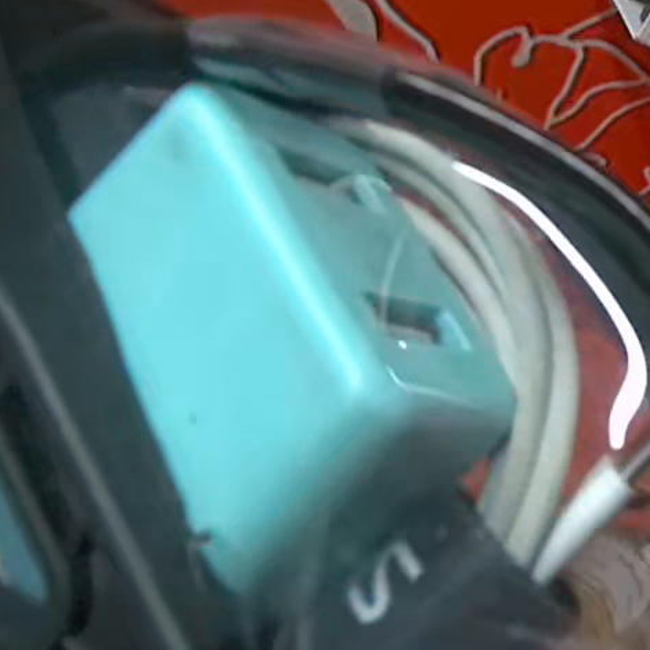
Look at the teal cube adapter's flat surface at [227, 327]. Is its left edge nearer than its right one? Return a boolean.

False

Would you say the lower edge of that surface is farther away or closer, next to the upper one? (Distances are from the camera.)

Closer

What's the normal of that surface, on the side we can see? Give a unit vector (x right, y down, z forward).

[-0.63, -0.14, -0.76]

